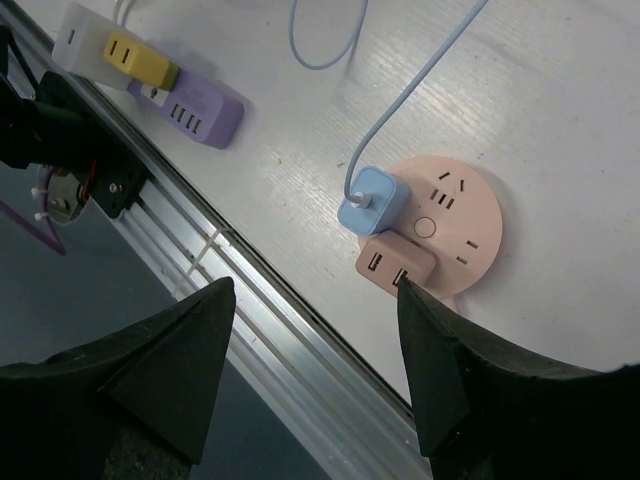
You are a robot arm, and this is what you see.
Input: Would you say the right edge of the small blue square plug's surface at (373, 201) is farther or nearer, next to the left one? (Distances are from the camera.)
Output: Nearer
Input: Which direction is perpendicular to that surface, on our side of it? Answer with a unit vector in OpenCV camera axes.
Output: (-0.41, 0.03, -0.91)
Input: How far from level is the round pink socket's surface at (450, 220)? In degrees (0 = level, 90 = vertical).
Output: 0°
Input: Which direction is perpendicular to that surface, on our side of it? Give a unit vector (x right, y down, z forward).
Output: (-0.41, 0.03, -0.91)
